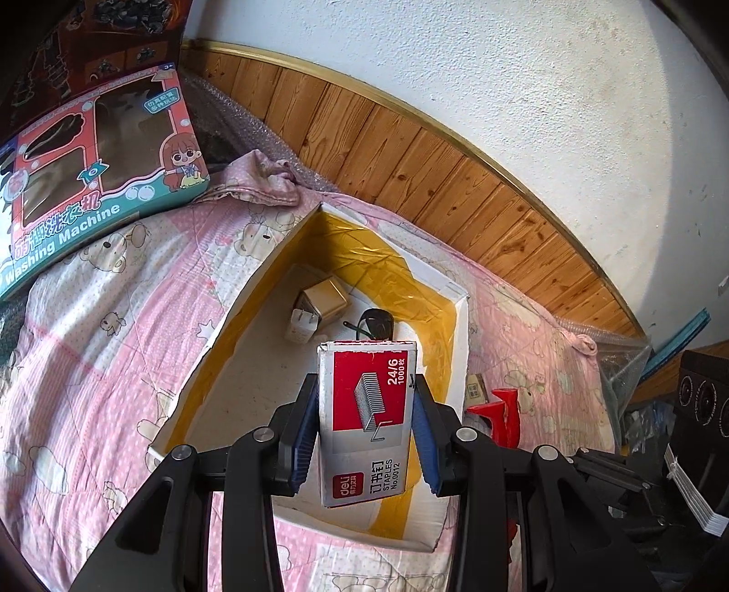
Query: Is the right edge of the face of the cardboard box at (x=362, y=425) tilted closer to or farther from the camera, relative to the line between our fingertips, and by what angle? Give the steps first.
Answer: Normal (right, down, forward): [0.31, -0.07, -0.95]
Line between the fingertips: [1.00, 0.01, 0.01]
Result: Farther by 17°.
